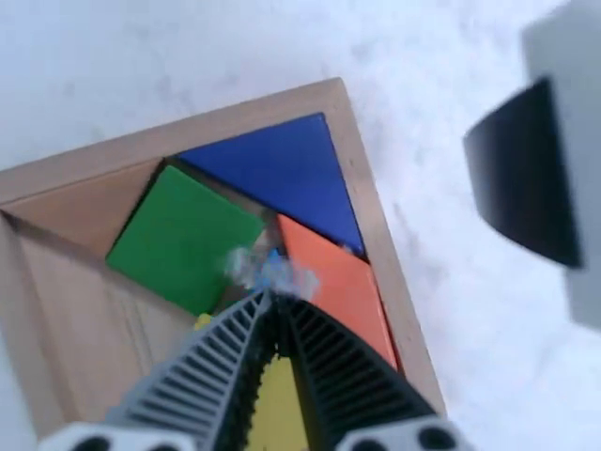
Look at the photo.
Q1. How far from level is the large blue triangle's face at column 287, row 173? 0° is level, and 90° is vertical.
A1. 2°

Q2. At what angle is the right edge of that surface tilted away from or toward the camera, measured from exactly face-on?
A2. Away by 6°

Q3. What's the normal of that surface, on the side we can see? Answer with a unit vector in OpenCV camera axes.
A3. [0.13, 0.03, -0.99]

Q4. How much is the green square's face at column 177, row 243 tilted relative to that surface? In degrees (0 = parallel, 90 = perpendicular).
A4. 3°

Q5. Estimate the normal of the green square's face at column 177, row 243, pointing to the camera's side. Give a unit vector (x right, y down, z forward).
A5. [0.09, 0.05, -0.99]

